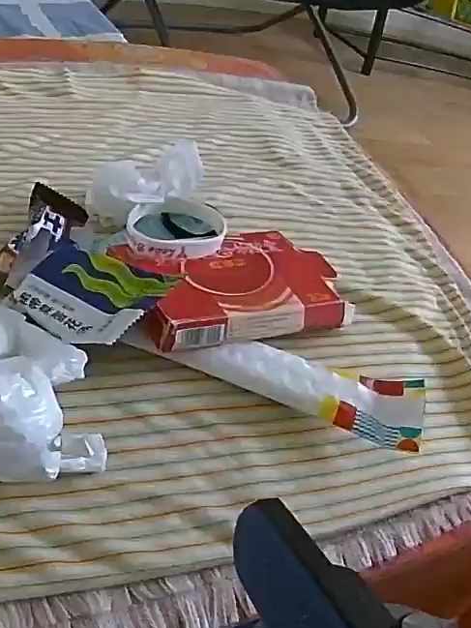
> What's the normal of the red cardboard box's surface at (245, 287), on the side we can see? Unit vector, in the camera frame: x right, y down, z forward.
(0.34, -0.75, -0.56)
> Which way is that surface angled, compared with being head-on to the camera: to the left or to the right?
To the right
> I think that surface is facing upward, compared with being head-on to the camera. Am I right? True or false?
True
